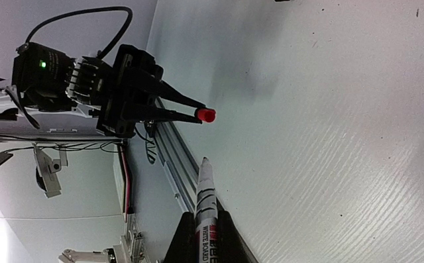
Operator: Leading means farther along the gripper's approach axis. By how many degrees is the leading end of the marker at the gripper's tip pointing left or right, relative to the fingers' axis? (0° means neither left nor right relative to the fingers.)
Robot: 0°
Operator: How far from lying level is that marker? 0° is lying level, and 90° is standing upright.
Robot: 29°
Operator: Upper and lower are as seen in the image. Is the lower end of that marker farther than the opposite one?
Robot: nope
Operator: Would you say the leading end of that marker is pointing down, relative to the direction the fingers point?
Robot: yep
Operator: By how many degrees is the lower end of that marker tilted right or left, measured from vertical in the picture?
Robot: 0°
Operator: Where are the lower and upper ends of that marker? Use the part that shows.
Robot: x=206, y=262 and x=206, y=157
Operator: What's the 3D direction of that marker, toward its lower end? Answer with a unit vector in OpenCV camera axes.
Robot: (0.02, 0.33, -0.94)
